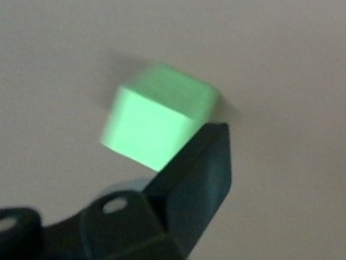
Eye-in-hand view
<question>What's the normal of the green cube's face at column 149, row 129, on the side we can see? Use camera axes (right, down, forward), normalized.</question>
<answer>(-0.40, 0.44, -0.80)</answer>
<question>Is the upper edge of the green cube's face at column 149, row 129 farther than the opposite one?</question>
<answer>no</answer>
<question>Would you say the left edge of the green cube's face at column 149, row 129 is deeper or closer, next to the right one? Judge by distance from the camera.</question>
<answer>deeper</answer>
